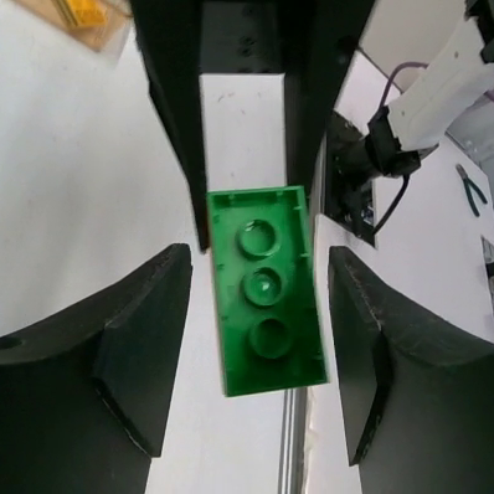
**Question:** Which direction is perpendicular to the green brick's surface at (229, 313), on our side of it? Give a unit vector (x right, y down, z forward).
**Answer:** x=0.05, y=-0.28, z=-0.96

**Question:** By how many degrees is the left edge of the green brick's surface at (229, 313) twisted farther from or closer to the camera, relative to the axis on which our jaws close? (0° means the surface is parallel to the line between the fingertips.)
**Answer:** closer by 7°

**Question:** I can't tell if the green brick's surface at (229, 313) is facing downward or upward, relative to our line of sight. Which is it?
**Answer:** up

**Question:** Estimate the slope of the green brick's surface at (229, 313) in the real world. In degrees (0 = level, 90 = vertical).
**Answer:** 37°

